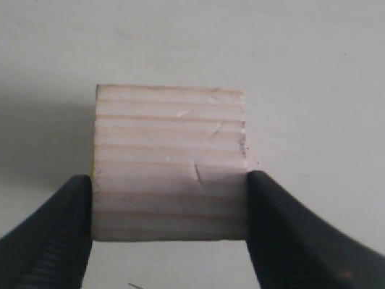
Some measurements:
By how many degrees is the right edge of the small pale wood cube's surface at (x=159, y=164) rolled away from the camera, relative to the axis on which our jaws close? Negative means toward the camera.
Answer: -1
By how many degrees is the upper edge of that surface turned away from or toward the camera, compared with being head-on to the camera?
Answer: away by 5 degrees
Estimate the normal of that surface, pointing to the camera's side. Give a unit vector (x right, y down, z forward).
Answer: [0.08, -0.14, -0.99]
